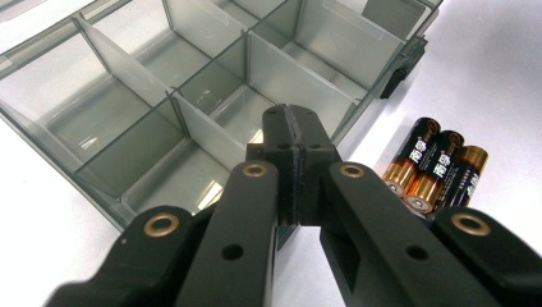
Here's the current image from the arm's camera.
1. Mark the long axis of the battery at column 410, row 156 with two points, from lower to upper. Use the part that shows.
column 389, row 191 and column 431, row 118
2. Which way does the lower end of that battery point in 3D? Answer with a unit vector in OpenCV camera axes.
(-0.60, 0.73, -0.34)
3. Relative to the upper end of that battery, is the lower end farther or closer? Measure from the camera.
Closer
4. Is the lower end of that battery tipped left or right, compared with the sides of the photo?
Left
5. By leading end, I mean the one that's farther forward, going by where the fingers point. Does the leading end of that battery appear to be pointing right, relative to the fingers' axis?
Yes
